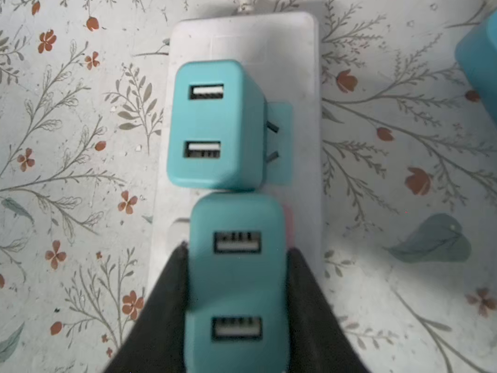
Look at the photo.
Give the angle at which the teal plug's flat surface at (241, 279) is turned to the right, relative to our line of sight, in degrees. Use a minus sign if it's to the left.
-2
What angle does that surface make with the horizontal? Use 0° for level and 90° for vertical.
13 degrees.
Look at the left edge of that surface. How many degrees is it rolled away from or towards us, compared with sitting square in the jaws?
3 degrees away from us.
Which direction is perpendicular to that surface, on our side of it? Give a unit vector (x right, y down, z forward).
[-0.01, -0.02, -1.00]
